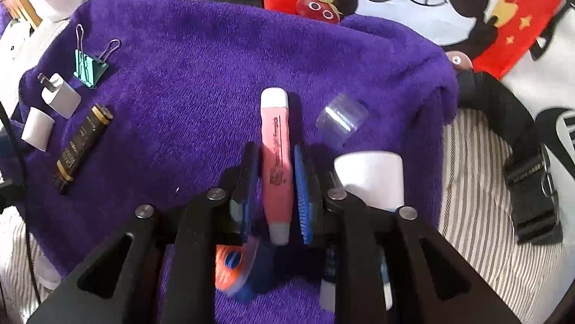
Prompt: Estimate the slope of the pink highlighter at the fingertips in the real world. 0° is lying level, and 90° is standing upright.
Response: 1 degree

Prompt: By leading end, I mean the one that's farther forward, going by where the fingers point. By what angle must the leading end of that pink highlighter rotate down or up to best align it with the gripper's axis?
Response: Turn it 43 degrees down

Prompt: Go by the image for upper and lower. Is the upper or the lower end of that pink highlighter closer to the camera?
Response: Lower

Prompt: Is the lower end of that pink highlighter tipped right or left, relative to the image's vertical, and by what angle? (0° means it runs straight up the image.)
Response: 2 degrees right

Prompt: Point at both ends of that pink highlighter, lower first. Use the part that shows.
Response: x=279, y=246 and x=274, y=87

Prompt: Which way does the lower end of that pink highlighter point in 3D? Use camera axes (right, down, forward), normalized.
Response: [0.05, 0.97, -0.25]

